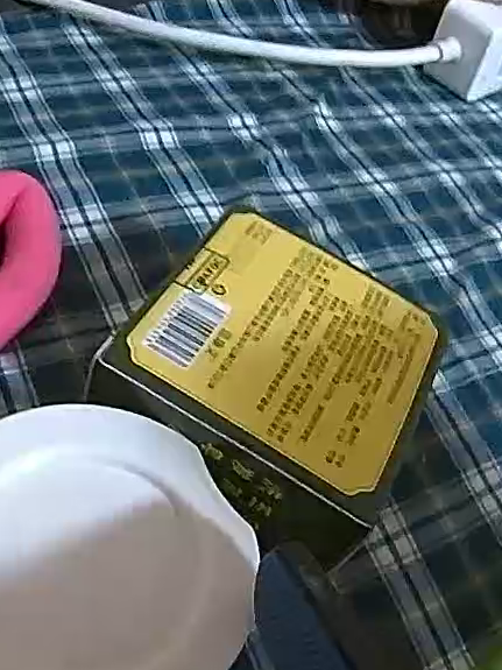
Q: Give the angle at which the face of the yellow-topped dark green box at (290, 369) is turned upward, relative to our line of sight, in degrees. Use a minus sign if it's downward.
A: 37
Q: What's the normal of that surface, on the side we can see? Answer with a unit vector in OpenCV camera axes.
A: (0.28, -0.60, -0.75)
